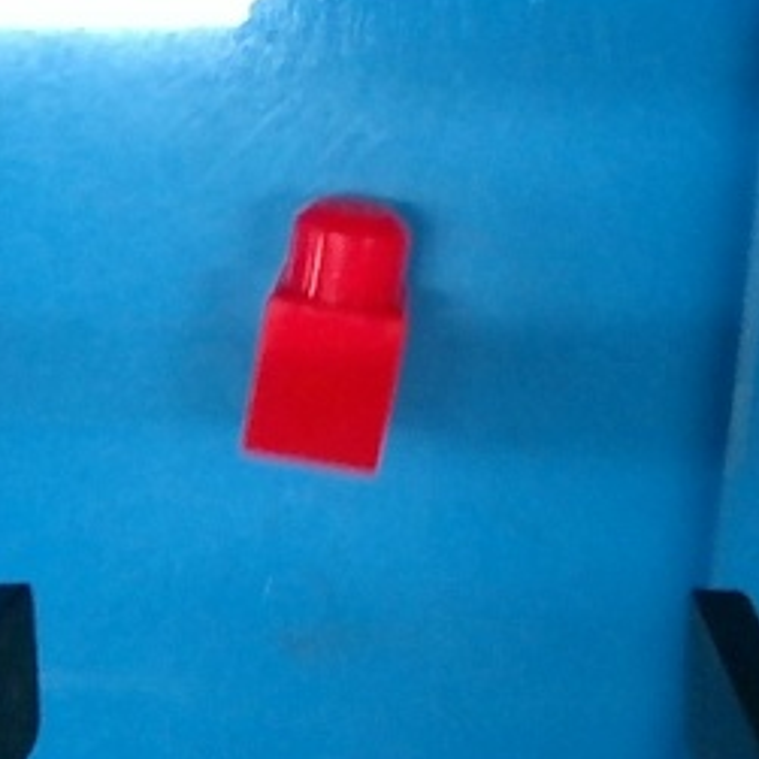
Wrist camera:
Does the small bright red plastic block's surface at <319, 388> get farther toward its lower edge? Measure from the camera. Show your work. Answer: Normal (right, down, forward): (0.02, 0.28, -0.96)
Result: Yes
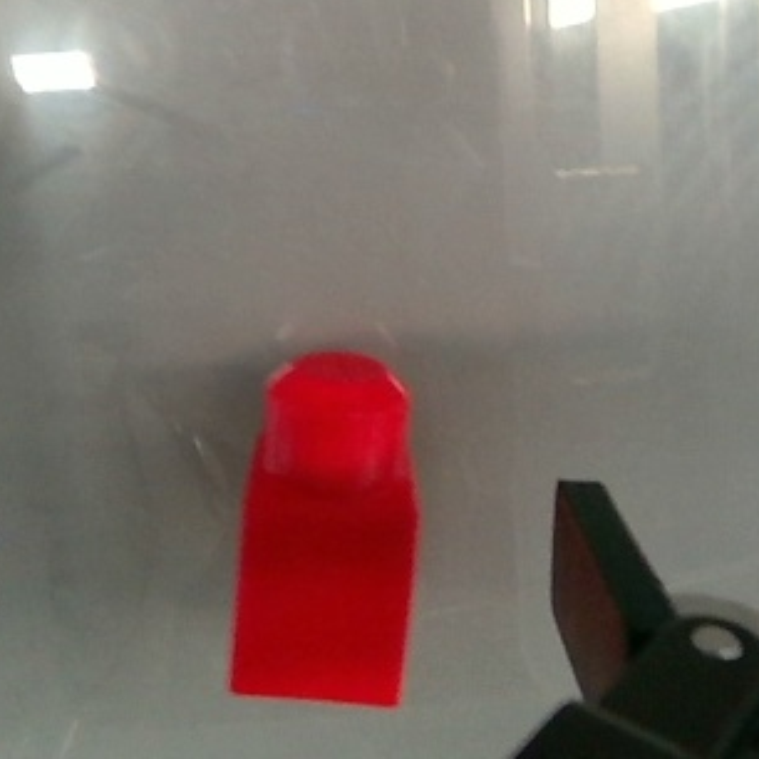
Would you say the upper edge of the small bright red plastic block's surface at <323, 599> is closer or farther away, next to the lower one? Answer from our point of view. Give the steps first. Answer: Normal (right, down, forward): (-0.04, 0.26, -0.96)
Result: Closer
